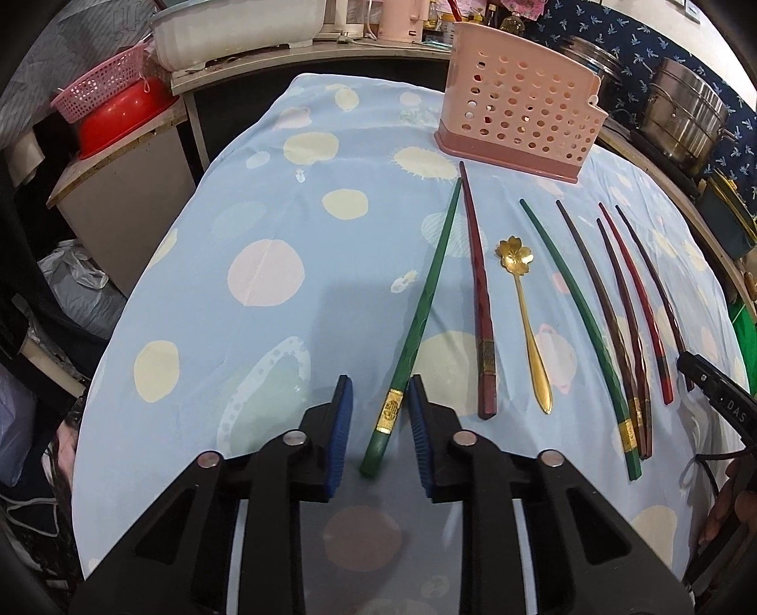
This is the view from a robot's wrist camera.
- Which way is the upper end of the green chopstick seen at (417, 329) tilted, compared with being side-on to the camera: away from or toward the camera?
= away
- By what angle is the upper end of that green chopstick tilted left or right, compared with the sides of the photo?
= 18 deg right
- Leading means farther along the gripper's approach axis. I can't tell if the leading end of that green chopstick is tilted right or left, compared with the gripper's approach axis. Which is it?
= right
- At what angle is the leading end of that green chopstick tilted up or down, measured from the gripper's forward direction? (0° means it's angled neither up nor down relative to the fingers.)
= 38 deg up
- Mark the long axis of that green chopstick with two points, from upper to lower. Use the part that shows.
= (460, 177) and (365, 477)
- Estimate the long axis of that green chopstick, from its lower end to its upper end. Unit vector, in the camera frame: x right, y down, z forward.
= [0.33, -0.76, 0.56]
